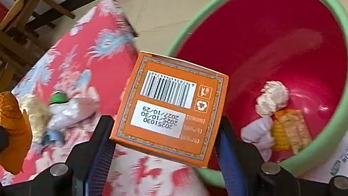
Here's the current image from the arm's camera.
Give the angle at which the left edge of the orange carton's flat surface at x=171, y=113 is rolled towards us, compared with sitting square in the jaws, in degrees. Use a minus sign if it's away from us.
3
